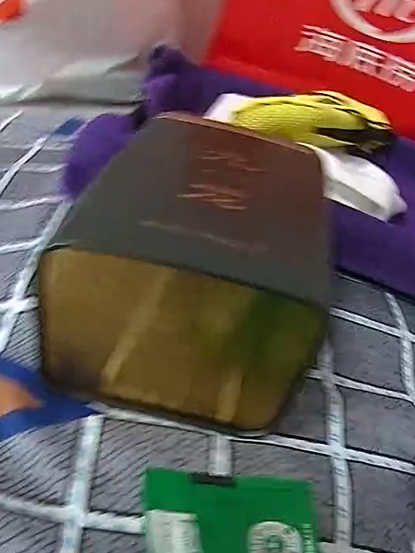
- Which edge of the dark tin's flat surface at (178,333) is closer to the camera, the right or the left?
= right
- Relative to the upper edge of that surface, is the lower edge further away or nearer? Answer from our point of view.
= further away
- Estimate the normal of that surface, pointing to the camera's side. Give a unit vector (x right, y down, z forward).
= [-0.15, 0.58, -0.80]
